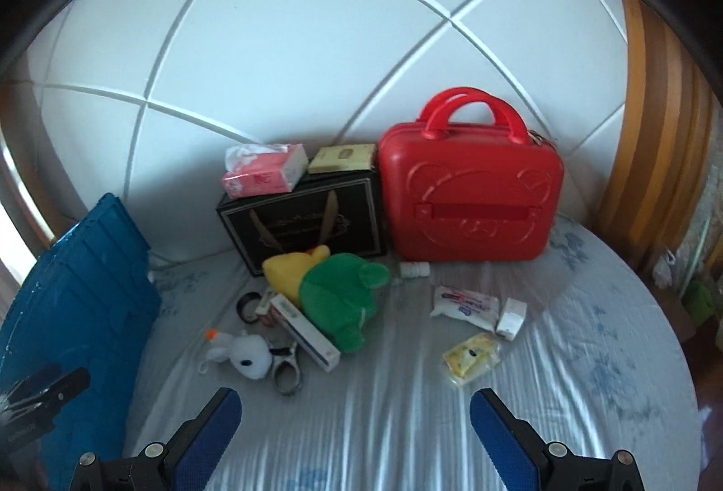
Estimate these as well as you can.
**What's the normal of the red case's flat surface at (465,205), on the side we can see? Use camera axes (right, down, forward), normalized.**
(-0.10, 0.59, -0.80)

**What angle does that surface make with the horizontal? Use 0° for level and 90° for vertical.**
85 degrees

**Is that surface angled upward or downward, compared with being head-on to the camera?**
down

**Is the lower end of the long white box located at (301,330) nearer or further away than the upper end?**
nearer

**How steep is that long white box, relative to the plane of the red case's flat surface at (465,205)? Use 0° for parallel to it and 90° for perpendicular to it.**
36 degrees

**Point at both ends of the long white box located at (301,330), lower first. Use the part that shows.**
(336,365) and (267,294)

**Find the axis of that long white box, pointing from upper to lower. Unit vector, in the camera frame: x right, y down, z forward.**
(0.72, 0.54, -0.44)

